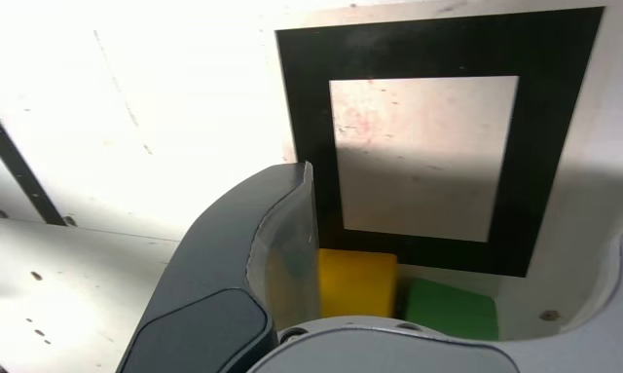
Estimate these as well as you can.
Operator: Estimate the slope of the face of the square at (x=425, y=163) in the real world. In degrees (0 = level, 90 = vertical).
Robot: 0 degrees
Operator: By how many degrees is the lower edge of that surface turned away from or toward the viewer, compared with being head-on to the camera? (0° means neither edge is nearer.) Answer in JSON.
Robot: {"direction": "away", "degrees": 30}
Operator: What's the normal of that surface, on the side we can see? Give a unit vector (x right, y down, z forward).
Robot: x=-0.28, y=0.56, z=-0.78
